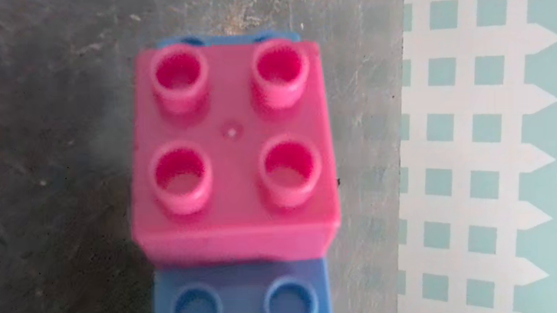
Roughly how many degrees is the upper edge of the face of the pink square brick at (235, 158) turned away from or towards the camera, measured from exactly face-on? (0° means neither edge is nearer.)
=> 25° away from the camera.
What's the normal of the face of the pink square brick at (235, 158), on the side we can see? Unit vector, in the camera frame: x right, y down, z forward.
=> x=0.08, y=-0.42, z=-0.90
